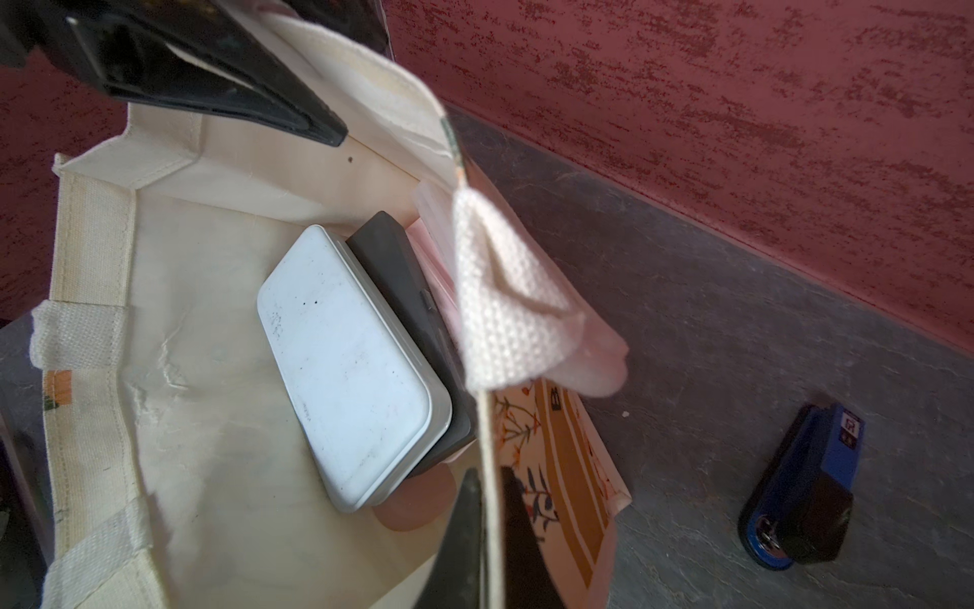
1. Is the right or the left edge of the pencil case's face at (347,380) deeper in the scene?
The left edge.
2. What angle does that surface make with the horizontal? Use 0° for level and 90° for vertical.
29°.
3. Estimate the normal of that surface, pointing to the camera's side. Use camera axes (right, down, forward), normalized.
x=-0.43, y=-0.22, z=-0.88
